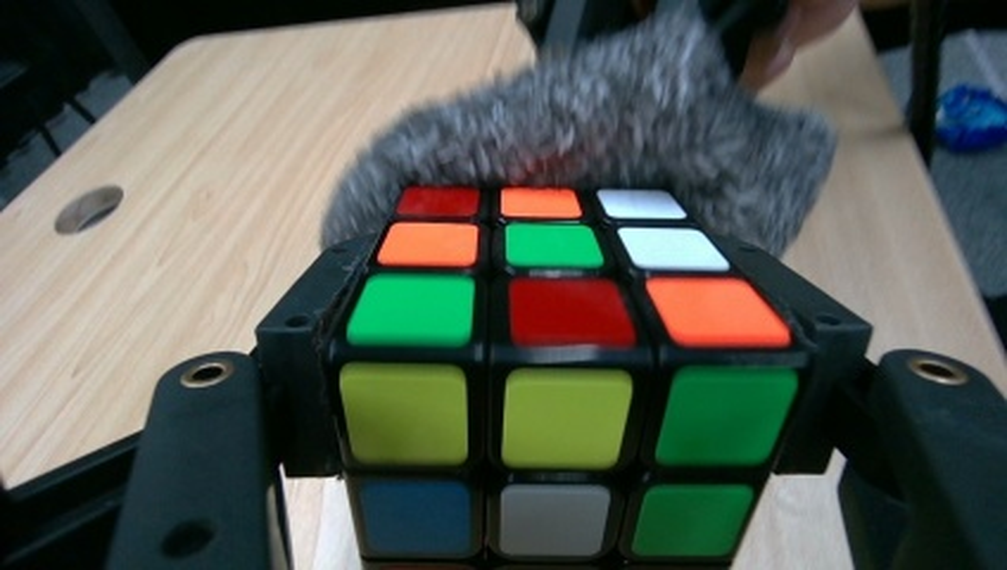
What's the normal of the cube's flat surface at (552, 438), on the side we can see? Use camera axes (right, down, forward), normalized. x=0.00, y=0.42, z=-0.91
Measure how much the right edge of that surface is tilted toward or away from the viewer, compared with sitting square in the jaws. 0°.
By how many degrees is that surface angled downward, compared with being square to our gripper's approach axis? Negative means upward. 8
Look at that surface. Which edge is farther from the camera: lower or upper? The lower edge.
